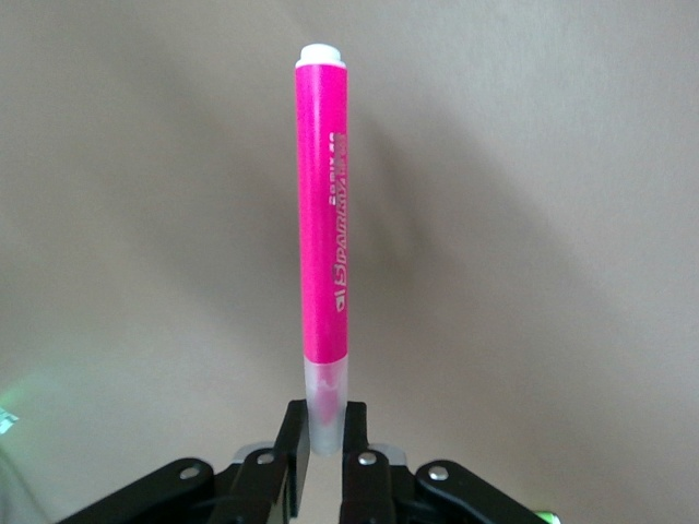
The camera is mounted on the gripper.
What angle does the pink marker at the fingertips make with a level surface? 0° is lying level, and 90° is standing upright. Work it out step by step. Ends: lower 327,454; upper 320,44
Axis, upper to lower (right, down, forward): x=0.00, y=0.97, z=0.26
Up: x=-0.23, y=0.36, z=-0.90
Result: 7°.
